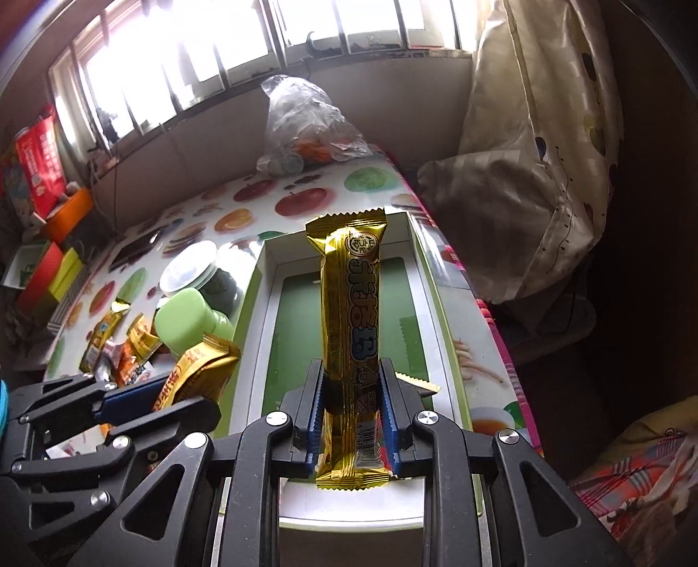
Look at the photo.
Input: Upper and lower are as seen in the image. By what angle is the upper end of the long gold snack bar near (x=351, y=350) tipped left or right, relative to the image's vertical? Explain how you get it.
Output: Ends: upper (x=352, y=209); lower (x=350, y=489)
Result: 0°
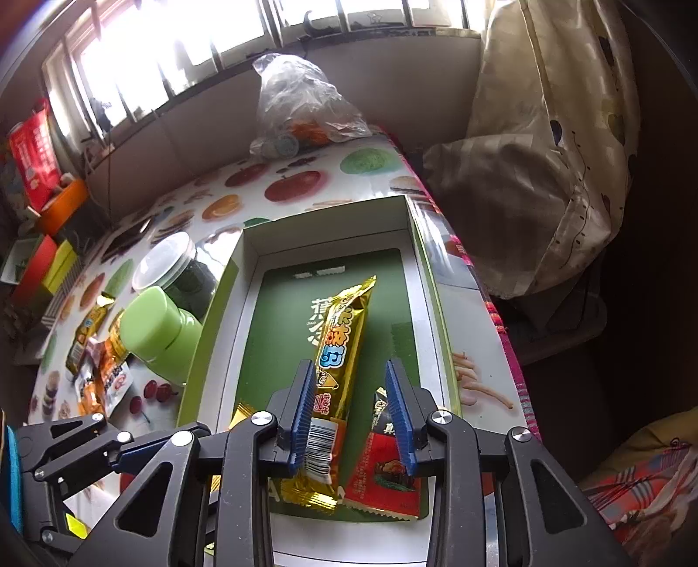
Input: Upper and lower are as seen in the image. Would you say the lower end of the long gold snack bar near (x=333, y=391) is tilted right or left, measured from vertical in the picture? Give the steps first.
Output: Ends: lower (x=313, y=509); upper (x=353, y=271)
Result: Left
